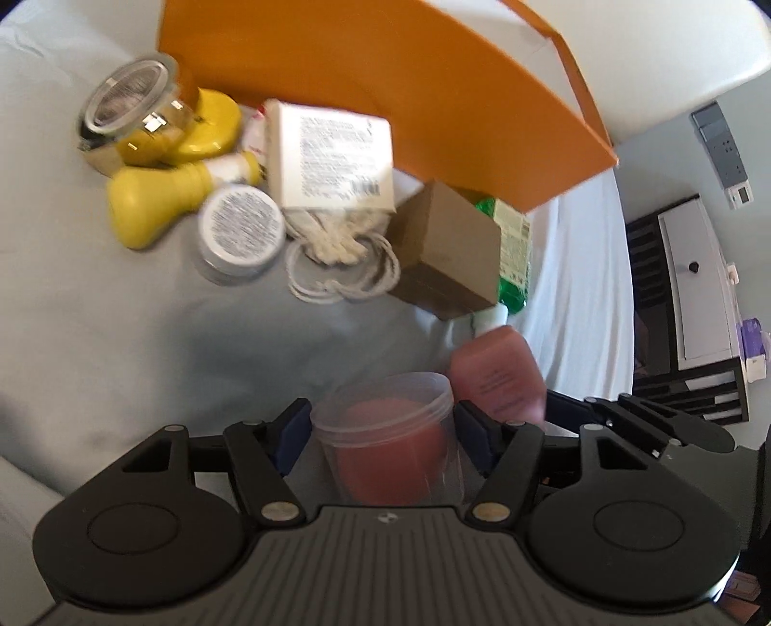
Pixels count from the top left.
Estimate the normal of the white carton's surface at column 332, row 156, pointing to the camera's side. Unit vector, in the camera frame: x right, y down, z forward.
x=0.36, y=0.09, z=-0.93
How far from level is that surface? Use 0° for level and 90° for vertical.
21 degrees
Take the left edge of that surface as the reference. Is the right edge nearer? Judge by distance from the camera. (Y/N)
N
